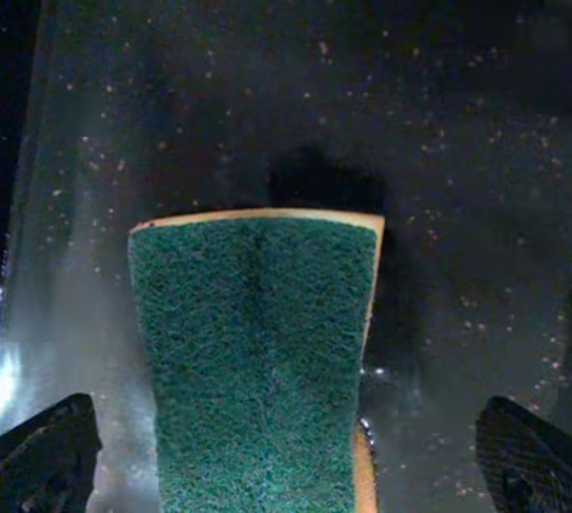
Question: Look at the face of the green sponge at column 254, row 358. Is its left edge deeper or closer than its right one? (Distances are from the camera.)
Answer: Deeper

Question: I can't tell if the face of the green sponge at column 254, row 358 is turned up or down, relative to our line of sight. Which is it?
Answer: Down

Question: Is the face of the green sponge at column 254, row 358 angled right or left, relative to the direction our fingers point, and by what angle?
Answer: Left by 5°

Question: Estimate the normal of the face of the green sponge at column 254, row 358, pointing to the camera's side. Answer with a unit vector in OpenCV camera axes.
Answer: [-0.08, 0.12, -0.99]

